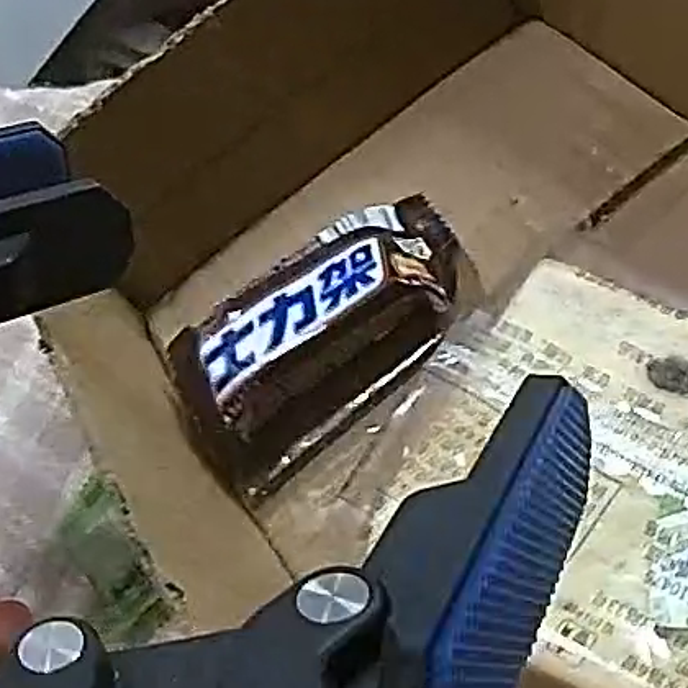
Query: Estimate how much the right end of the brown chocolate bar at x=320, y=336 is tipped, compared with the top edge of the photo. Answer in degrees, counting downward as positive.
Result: -39
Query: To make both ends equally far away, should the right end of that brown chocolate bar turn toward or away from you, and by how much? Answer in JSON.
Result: {"turn": "away", "degrees": 2}
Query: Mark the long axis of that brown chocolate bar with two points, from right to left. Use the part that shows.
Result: x=454, y=232 and x=190, y=442
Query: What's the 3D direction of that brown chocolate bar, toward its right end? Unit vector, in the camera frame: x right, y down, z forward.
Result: (0.79, -0.61, -0.02)
